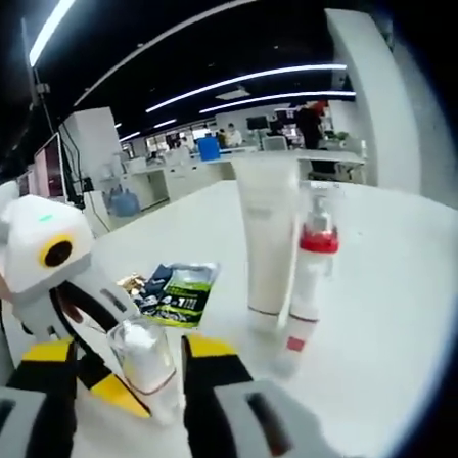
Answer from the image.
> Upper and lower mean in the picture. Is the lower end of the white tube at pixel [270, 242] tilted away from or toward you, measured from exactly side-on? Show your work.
Ends: lower [260, 330]; upper [265, 155]
Axis, upper to lower (right, down, forward): [0.06, 0.94, 0.34]
Result: Away
